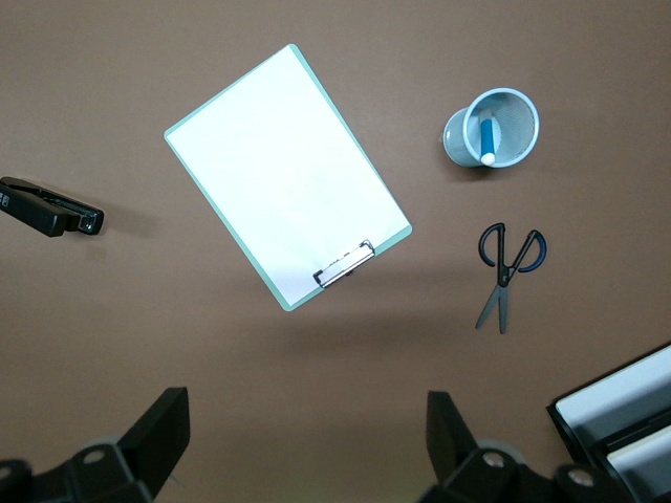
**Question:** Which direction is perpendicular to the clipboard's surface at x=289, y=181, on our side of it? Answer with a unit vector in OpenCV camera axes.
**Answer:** (-0.01, 0.13, -0.99)

